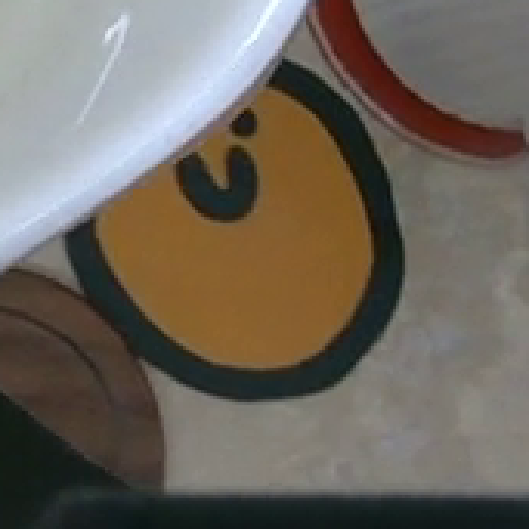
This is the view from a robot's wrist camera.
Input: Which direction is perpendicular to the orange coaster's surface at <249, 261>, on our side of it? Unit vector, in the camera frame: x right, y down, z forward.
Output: [0.44, -0.02, -0.90]
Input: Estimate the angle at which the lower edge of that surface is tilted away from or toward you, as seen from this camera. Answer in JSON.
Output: {"direction": "toward", "degrees": 1}
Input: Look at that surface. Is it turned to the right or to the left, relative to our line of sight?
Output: Right
